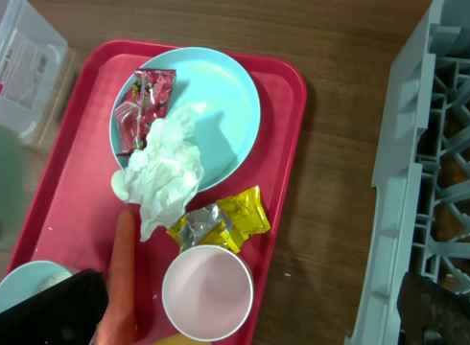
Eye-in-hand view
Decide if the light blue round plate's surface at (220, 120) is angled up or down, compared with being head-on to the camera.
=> Up.
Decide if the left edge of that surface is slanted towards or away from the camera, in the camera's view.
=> Away from the camera.
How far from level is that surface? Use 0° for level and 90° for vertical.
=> 3 deg.
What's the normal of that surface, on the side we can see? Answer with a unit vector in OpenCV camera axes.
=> (-0.24, -0.20, -0.95)
